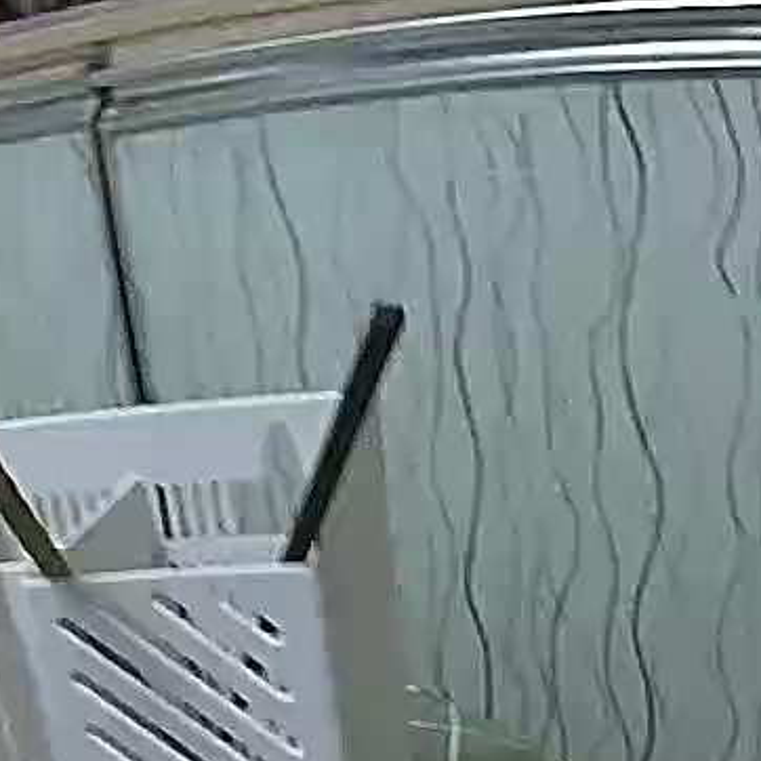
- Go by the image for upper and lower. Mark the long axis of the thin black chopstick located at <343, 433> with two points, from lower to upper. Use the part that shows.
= <293, 564> and <394, 303>
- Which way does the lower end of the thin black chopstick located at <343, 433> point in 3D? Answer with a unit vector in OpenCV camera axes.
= (-0.27, 0.67, 0.69)
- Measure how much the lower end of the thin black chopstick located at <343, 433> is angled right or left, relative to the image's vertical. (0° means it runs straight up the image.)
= left by 21°
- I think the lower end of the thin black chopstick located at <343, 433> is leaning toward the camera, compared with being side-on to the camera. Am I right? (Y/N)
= N
